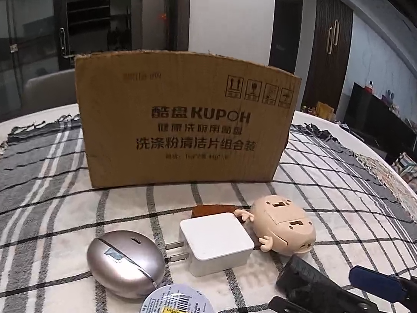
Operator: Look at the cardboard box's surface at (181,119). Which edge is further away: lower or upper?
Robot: The lower edge.
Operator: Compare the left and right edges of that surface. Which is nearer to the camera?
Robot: The left edge.
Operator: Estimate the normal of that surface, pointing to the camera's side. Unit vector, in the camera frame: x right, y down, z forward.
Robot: x=0.30, y=0.49, z=-0.82
